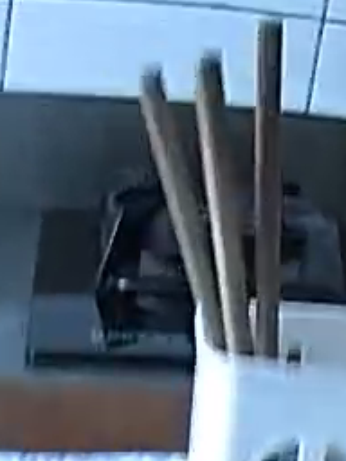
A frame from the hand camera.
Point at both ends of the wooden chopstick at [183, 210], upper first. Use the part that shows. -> [147, 70] and [220, 351]
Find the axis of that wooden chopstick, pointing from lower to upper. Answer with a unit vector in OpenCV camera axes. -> x=-0.24, y=-0.85, z=-0.46
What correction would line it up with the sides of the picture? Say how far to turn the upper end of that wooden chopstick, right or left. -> turn it right by 15°
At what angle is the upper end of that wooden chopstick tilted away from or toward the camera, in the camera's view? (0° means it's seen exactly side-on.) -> toward the camera by 27°
